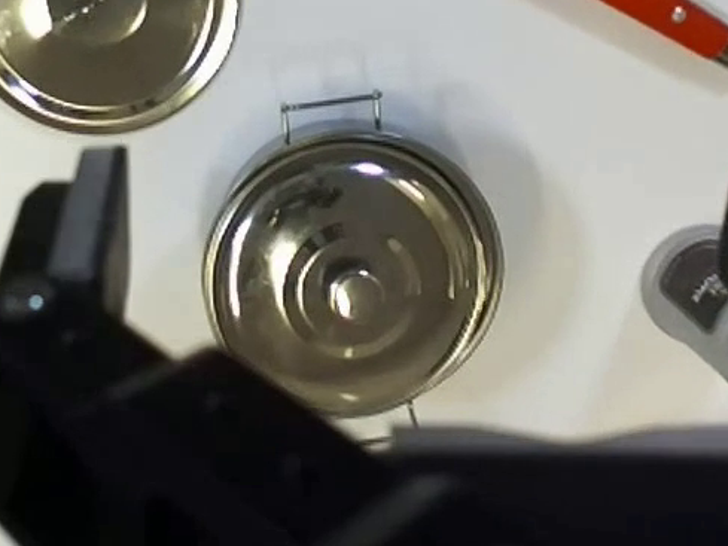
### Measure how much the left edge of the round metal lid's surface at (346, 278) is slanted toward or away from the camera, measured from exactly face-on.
away by 4 deg

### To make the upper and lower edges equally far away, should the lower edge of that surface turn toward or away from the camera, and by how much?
turn it toward the camera by 14 deg

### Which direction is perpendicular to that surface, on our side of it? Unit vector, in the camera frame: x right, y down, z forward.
(-0.05, 0.23, -0.97)

